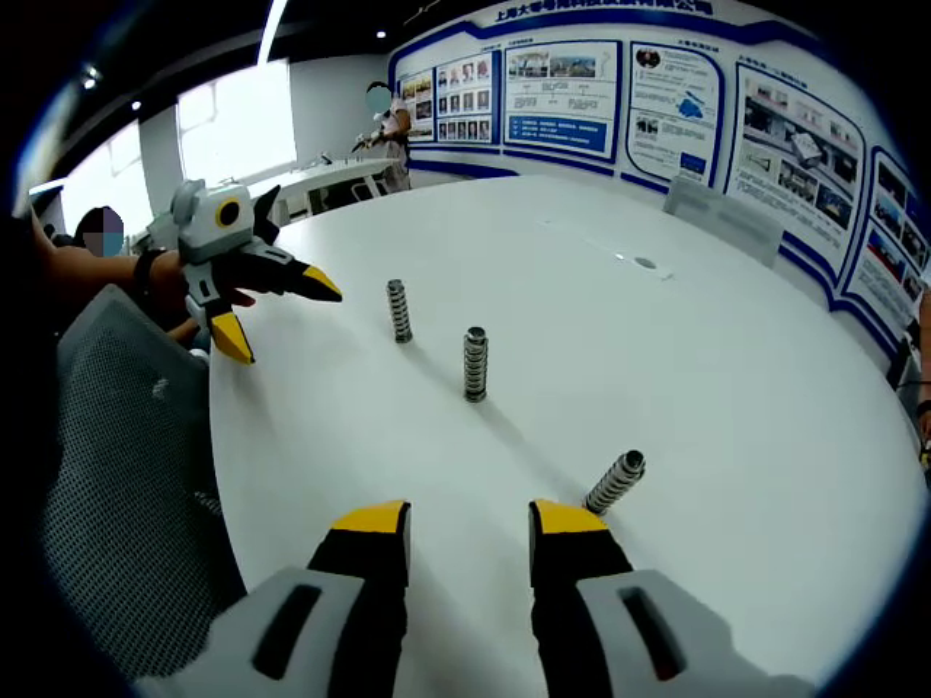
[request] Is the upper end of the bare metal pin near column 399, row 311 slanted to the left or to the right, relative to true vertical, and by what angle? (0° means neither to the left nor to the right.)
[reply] 0°
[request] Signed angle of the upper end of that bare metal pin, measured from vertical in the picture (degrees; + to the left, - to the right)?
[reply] 10
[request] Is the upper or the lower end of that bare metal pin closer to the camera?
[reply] upper
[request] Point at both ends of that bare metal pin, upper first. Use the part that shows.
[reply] column 394, row 279 and column 404, row 342
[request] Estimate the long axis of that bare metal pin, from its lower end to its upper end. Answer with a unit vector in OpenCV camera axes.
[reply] (-0.02, -0.76, -0.65)
